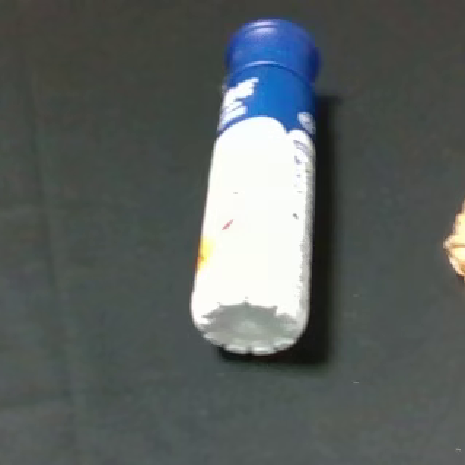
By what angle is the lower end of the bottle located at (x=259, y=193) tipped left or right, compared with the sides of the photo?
Left by 5 degrees
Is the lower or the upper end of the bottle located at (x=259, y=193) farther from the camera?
The upper end
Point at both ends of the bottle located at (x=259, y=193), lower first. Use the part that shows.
(x=245, y=354) and (x=274, y=19)
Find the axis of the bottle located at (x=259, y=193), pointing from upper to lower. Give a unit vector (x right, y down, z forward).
[-0.08, 0.78, -0.62]
